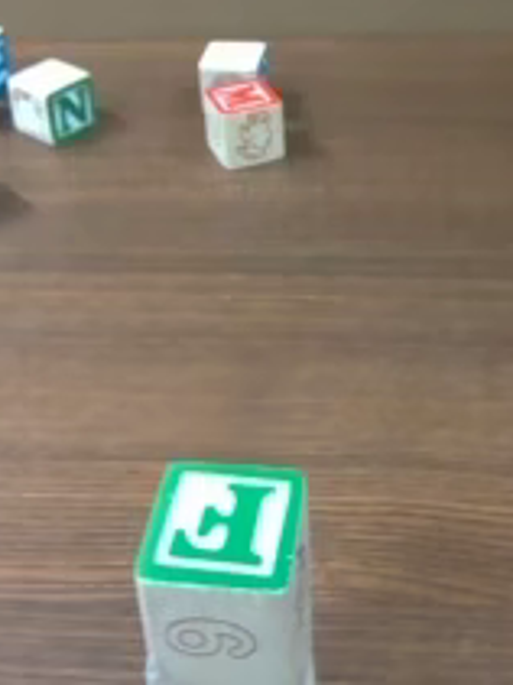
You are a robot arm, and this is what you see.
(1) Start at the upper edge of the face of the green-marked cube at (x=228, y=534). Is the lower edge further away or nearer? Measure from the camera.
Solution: Nearer
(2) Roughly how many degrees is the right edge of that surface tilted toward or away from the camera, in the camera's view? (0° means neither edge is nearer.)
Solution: 4° toward
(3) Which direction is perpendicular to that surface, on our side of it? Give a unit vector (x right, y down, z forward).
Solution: x=-0.04, y=-0.75, z=-0.66
